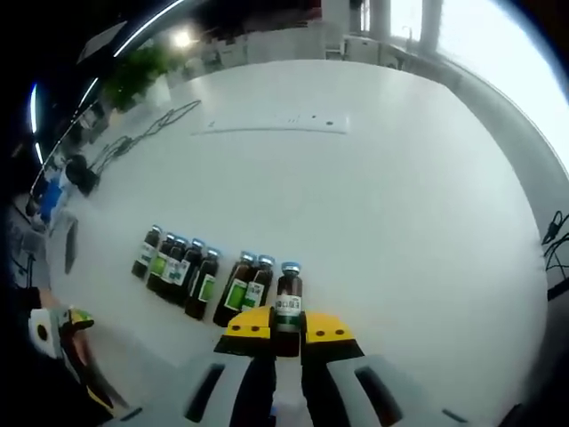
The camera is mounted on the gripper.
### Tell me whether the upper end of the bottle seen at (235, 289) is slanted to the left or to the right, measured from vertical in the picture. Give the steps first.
Ends: upper (251, 253); lower (220, 326)
Result: right

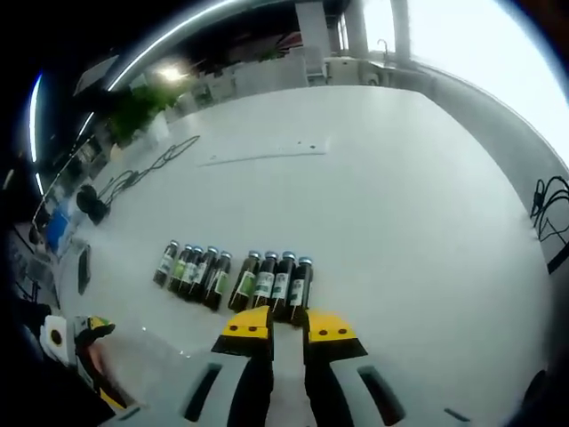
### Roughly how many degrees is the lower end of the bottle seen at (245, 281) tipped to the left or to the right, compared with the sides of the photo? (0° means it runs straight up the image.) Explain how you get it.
Ends: lower (236, 311); upper (256, 251)
Result: left by 18°

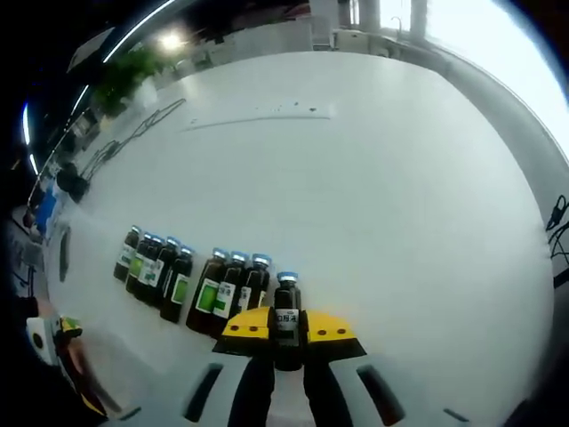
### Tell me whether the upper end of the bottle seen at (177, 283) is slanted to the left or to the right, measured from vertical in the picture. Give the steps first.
Ends: upper (188, 247); lower (167, 320)
Result: right

